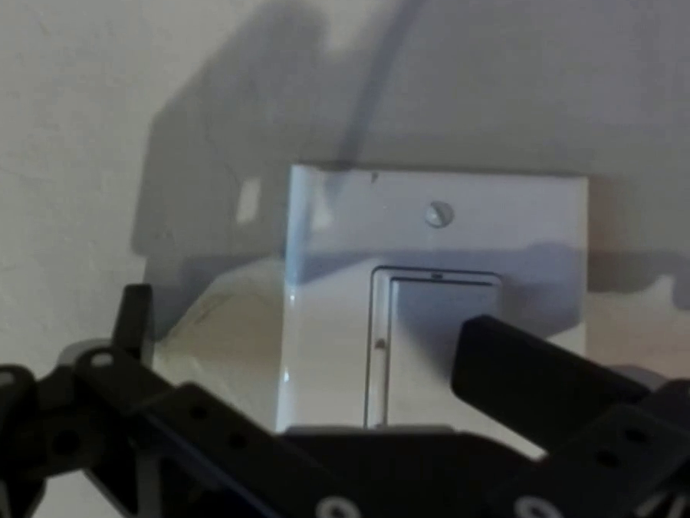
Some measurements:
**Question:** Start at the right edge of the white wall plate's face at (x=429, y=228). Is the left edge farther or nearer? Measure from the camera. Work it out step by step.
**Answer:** Normal (right, down, forward): x=0.15, y=-0.06, z=-0.99
Result: Nearer

